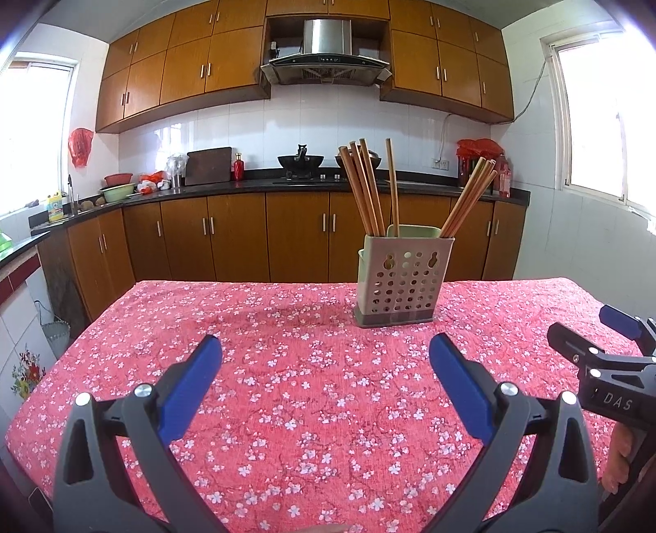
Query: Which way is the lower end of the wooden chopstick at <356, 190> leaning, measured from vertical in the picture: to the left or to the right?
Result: to the right
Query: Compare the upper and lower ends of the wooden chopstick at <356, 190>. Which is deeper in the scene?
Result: the lower end
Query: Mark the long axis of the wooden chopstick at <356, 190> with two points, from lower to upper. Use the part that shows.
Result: <370, 236> and <342, 146>
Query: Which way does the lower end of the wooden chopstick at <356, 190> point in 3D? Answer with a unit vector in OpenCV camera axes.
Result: [0.31, 0.69, 0.65]
